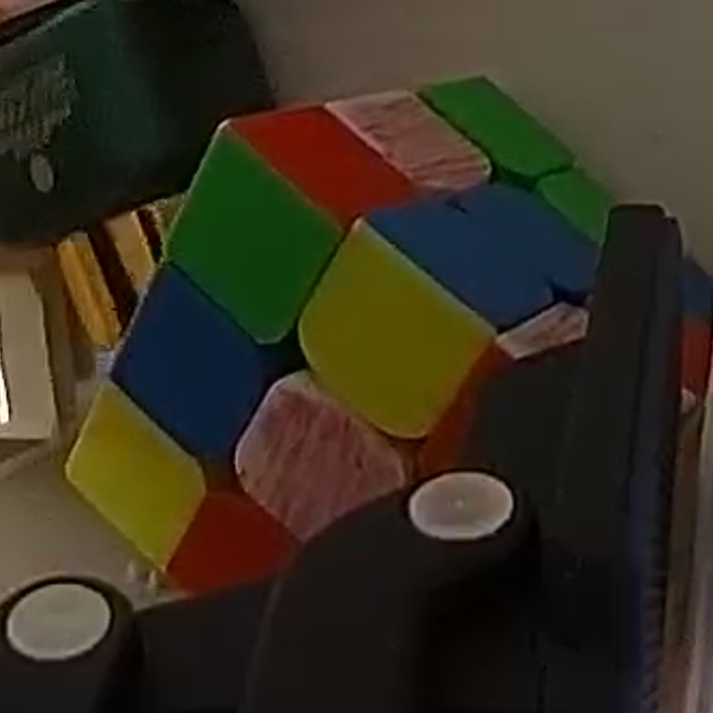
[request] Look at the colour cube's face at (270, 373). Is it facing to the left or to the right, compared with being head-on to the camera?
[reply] Left
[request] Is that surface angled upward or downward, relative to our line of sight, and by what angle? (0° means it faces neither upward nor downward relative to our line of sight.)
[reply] 14° down
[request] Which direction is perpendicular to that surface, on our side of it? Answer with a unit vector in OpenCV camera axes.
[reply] (-0.49, 0.20, -0.85)
